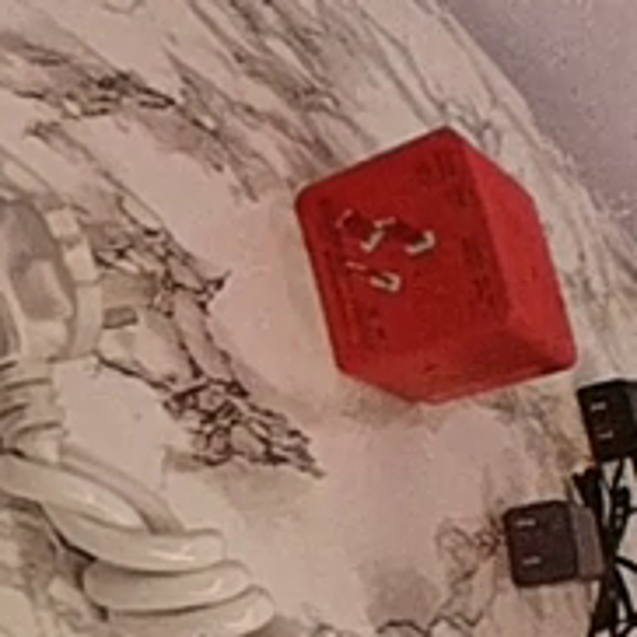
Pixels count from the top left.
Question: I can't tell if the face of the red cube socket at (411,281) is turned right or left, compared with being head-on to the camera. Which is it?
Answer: left

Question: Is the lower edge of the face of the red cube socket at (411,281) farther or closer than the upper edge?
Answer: closer

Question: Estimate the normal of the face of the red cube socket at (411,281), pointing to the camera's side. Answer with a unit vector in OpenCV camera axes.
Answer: [-0.50, -0.15, -0.85]

